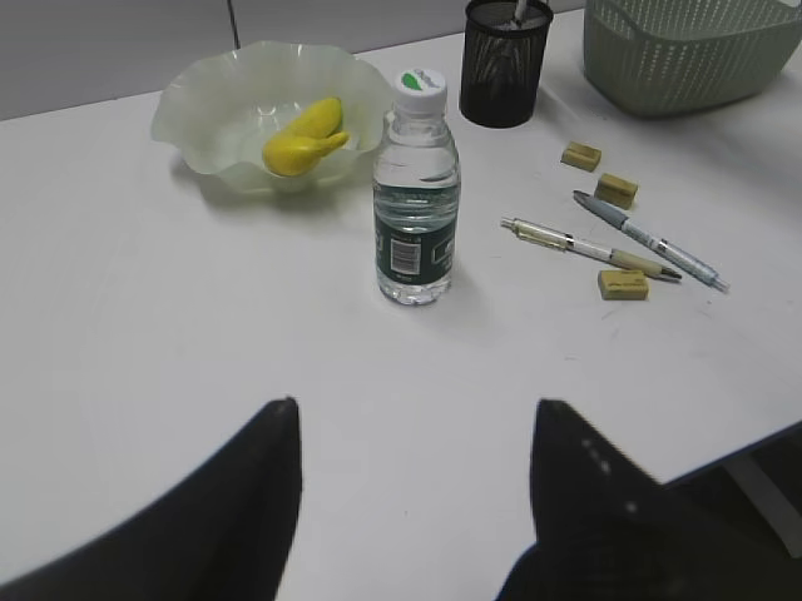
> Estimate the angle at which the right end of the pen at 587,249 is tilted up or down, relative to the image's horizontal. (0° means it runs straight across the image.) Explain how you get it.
Ends: right 681,277; left 501,223
Result: 17 degrees down
